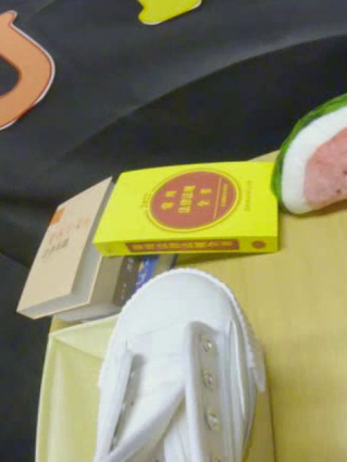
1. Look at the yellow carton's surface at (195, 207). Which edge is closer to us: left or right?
right
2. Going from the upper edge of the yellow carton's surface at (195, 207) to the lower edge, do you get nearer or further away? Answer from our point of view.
nearer
